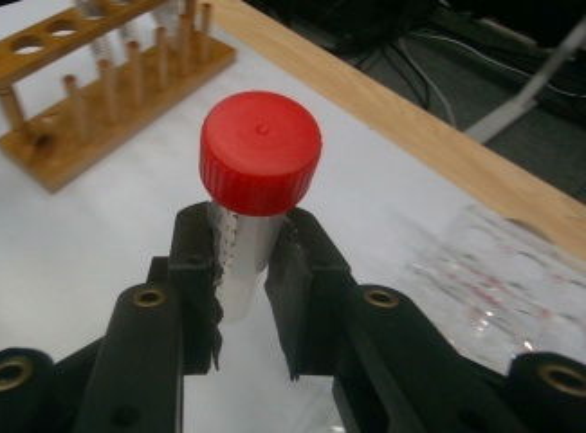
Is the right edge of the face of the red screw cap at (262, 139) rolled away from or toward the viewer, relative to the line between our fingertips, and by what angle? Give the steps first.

Normal (right, down, forward): x=0.22, y=-0.44, z=-0.87
Line between the fingertips: x=0.97, y=0.01, z=0.23
Result: away from the viewer by 1 deg

